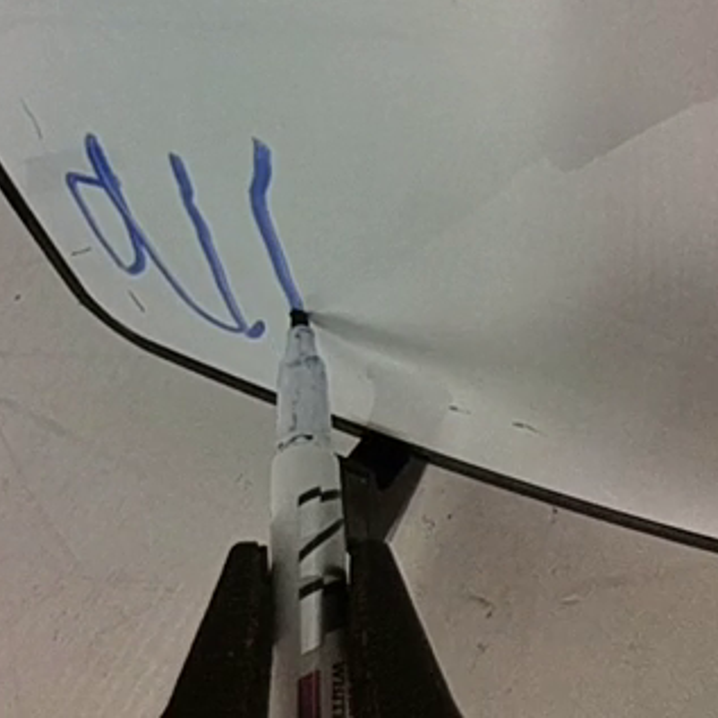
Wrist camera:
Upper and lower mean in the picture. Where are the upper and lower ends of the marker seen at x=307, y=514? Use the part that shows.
x=304, y=311 and x=311, y=717
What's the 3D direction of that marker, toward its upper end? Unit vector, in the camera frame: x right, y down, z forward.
x=-0.07, y=-0.64, z=0.77
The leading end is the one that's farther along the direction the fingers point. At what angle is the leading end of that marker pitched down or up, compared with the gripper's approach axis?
0 degrees.
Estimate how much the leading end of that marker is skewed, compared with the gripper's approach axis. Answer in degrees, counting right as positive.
-1
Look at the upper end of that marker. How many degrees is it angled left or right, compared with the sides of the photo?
1 degree left.
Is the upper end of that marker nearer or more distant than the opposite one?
More distant.
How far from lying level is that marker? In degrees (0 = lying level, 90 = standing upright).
30 degrees.
